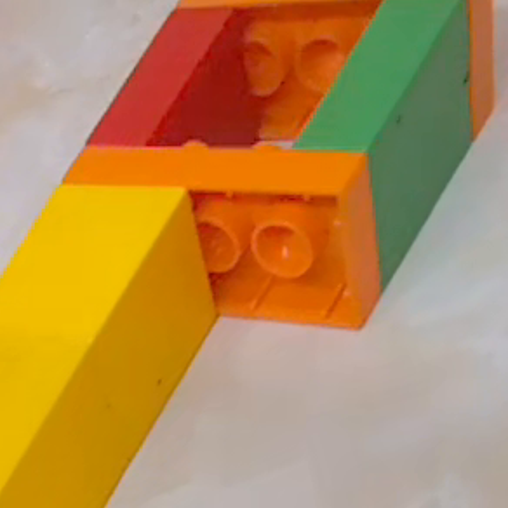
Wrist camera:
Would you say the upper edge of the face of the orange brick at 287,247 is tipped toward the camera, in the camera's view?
yep
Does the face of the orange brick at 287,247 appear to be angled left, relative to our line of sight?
yep
